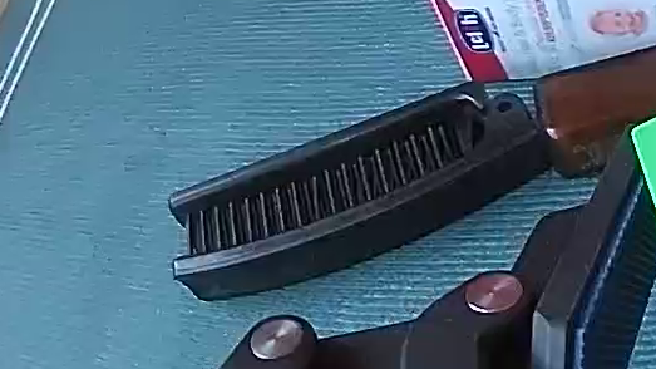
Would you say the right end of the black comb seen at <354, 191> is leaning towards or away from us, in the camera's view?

towards

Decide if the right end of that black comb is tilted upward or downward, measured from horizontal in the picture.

up

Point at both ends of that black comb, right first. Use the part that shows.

<543, 115> and <169, 263>

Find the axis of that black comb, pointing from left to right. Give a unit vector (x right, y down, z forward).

x=0.90, y=-0.36, z=-0.24

